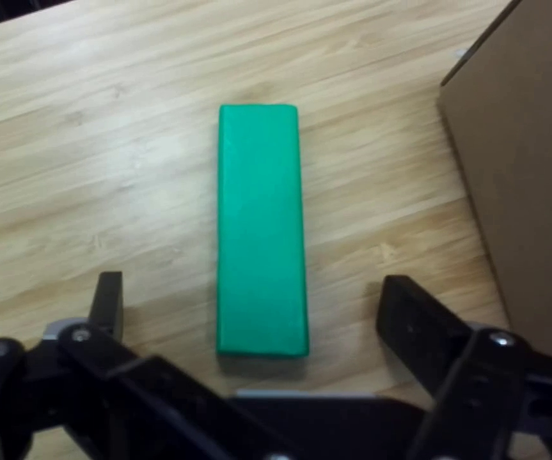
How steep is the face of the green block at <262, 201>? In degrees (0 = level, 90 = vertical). 1 degree
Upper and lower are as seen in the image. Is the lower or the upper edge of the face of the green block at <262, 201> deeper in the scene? upper
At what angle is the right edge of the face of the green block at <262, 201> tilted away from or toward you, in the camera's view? away by 7 degrees
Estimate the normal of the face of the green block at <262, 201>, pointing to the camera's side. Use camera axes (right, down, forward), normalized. x=0.15, y=-0.26, z=-0.95
